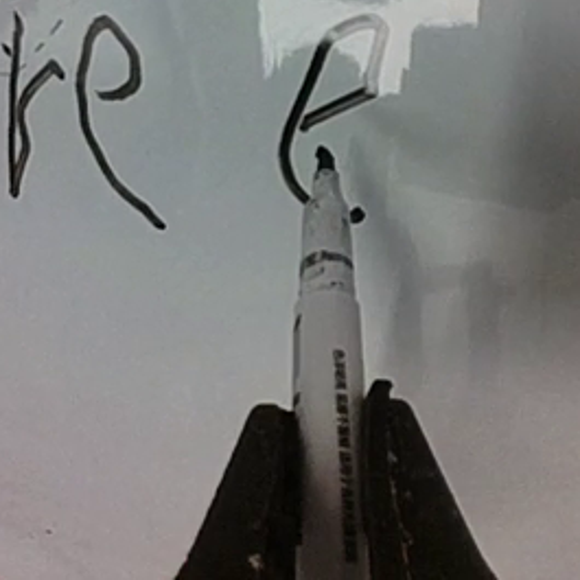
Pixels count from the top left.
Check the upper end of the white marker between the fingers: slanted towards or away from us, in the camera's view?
away

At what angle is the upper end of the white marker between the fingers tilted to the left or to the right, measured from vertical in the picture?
0°

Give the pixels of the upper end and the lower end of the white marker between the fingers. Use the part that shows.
x=327, y=149 and x=330, y=579

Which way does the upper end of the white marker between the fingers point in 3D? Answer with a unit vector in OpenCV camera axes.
[0.04, -0.66, 0.75]

